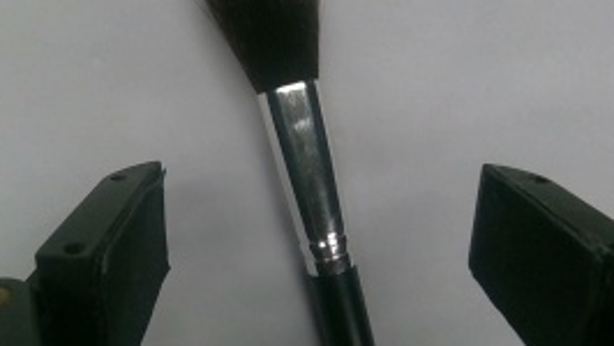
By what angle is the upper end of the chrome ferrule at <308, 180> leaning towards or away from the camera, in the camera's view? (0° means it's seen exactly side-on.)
6° towards

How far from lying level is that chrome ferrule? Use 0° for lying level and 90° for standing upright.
1°

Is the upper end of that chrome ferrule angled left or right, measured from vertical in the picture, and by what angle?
13° left

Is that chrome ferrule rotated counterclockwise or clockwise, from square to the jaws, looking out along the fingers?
counterclockwise

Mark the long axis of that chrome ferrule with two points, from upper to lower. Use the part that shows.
<287, 86> and <329, 275>

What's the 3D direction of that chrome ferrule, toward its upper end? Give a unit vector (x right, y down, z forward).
(-0.22, -0.97, -0.09)

